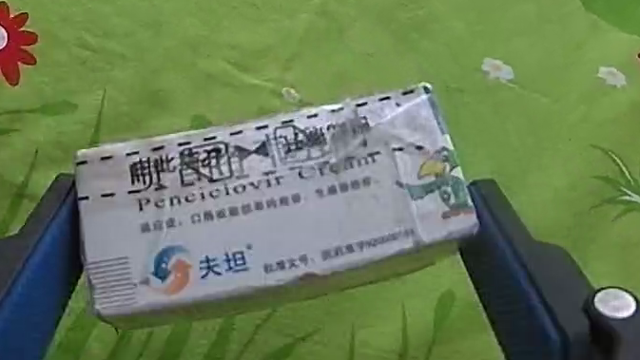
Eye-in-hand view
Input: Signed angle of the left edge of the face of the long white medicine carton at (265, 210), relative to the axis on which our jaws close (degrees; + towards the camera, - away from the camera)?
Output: 2
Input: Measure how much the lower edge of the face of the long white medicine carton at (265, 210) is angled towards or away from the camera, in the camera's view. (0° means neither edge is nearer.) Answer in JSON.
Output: {"direction": "towards", "degrees": 15}
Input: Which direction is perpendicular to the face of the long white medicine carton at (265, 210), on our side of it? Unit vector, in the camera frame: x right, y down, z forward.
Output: x=0.10, y=-0.31, z=-0.95
